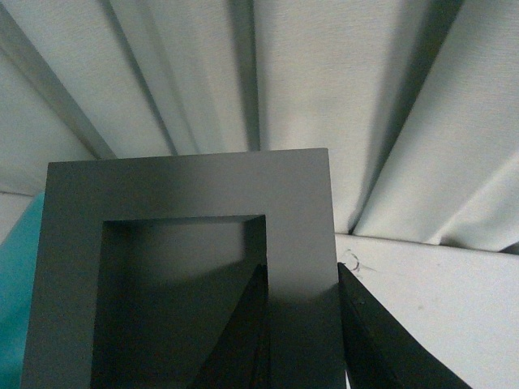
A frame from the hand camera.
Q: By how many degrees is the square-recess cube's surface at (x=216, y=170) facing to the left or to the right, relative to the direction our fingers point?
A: left by 6°
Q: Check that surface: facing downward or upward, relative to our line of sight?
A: up
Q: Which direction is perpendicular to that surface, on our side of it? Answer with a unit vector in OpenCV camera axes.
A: x=-0.06, y=-0.25, z=-0.97
